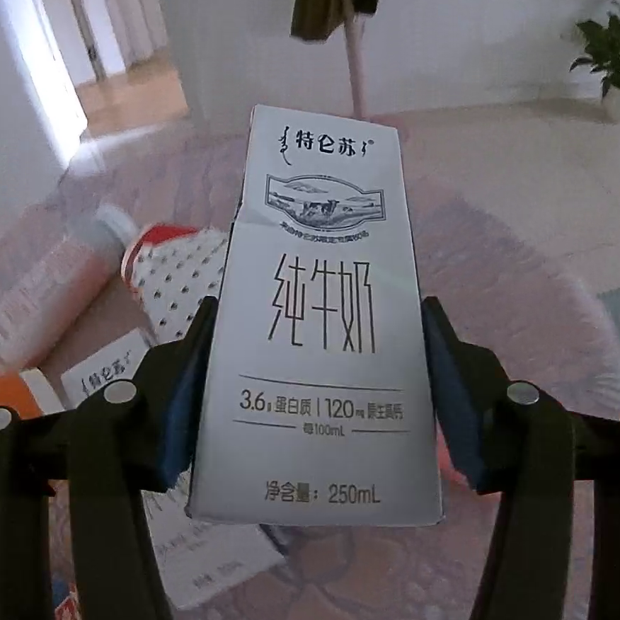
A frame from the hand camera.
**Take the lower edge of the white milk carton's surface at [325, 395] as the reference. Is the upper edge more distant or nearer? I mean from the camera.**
More distant

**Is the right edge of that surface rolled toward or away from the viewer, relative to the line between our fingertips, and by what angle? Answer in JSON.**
{"direction": "away", "degrees": 8}

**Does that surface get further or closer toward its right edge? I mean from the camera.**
Further

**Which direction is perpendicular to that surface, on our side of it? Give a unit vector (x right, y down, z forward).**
x=0.12, y=-0.50, z=-0.86

